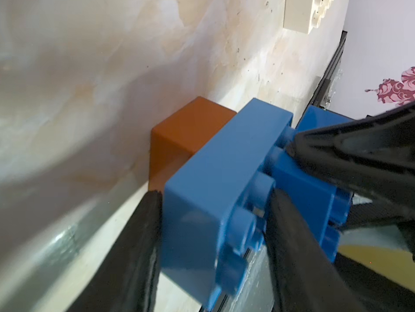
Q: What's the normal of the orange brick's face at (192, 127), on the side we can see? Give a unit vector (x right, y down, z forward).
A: x=0.11, y=-0.73, z=-0.67
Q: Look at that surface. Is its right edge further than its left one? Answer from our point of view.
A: Yes.
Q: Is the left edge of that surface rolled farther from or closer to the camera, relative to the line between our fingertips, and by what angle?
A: 7 deg closer.
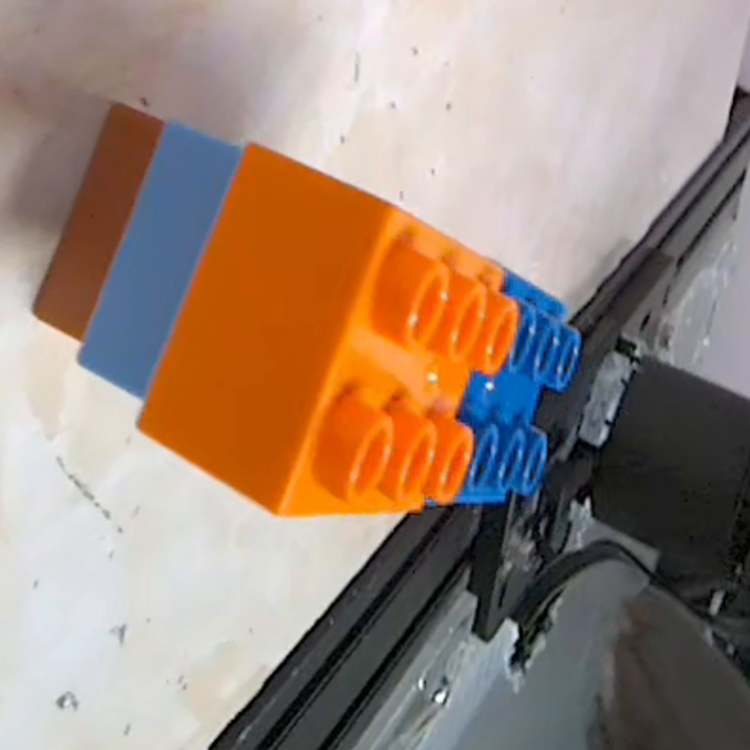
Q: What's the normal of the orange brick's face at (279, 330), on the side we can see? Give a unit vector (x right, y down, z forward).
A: x=-0.25, y=-0.09, z=-0.96
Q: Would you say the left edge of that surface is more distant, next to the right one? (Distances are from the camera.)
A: Yes.
